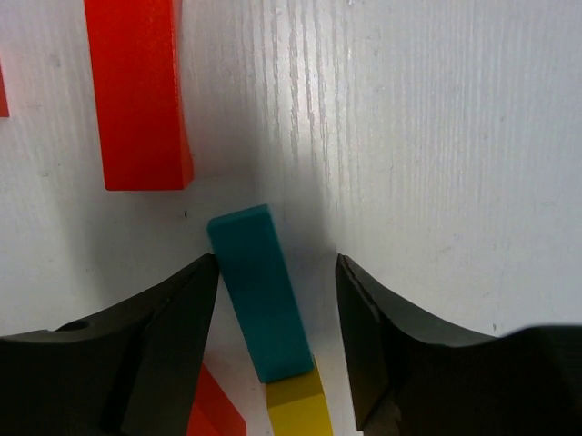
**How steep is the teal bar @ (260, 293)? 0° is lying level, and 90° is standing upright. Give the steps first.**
Ends: upper (236, 211); lower (286, 380)
Axis, lower to upper (right, down, forward): [-0.24, -0.94, -0.23]
Up: [0.11, 0.25, -0.96]
Result: 2 degrees

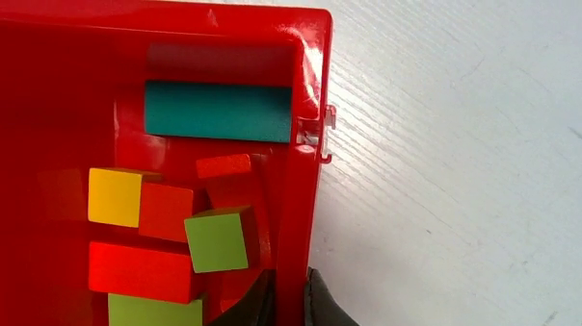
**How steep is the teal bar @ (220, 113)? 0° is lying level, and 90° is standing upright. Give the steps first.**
Ends: right (291, 119); left (144, 107)
Axis, left to right (right, down, forward): [0.99, 0.08, -0.09]
Up: [0.01, 0.00, -1.00]
Result: 6 degrees

